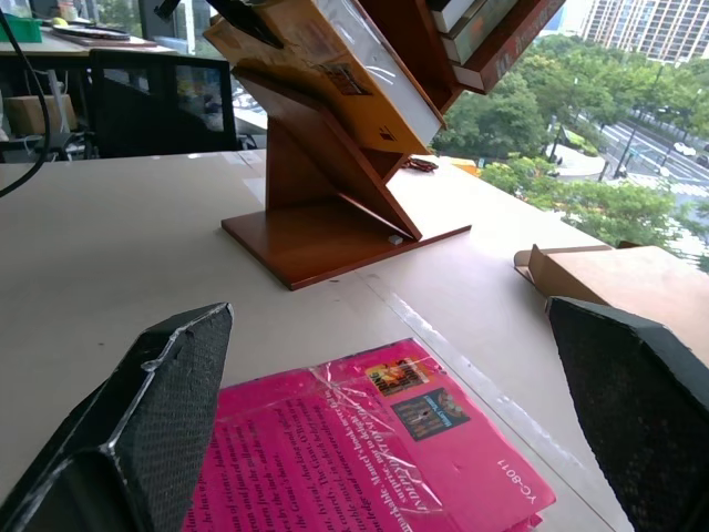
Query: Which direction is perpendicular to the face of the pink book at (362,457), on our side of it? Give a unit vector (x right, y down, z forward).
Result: (0.09, -0.86, -0.51)
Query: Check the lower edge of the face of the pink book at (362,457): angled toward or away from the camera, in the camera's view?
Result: toward the camera
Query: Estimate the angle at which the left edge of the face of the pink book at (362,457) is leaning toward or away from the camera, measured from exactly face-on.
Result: 7 degrees toward the camera
